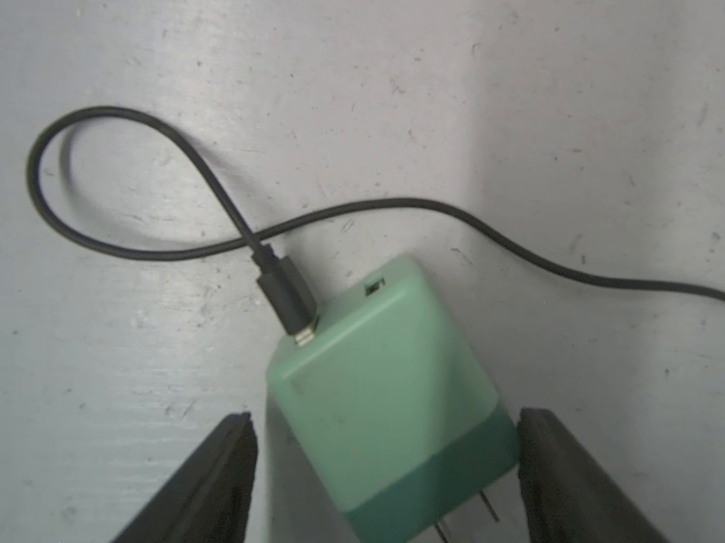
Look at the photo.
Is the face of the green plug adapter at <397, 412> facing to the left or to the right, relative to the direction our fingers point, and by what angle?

1° right

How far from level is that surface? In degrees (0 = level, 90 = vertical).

5°

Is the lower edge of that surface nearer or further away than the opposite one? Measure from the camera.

further away

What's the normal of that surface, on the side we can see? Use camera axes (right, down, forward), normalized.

x=0.05, y=0.19, z=-0.98

